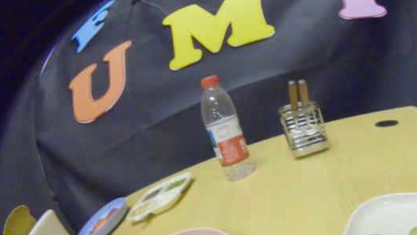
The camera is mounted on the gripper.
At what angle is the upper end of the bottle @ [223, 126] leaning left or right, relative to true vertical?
Right by 2°
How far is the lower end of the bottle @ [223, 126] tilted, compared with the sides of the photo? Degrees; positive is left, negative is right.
-19
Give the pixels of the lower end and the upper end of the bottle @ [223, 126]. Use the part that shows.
[243, 177] and [208, 76]
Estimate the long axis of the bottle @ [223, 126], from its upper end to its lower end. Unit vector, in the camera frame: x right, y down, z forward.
x=0.35, y=0.94, z=-0.03
